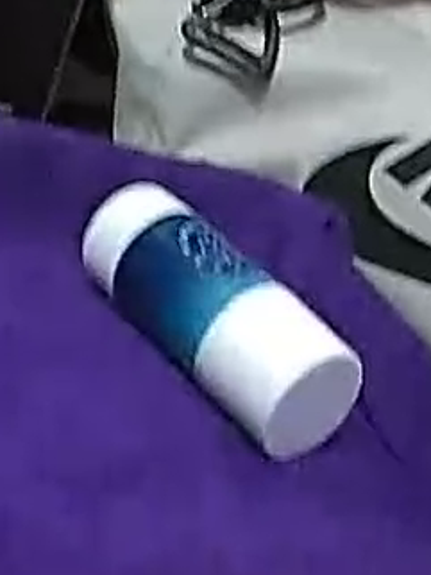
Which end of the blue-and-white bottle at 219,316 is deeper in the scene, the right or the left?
Left
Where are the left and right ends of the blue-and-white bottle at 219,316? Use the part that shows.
96,208 and 333,433
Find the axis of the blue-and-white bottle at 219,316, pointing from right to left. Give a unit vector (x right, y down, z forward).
(-0.64, -0.57, 0.51)
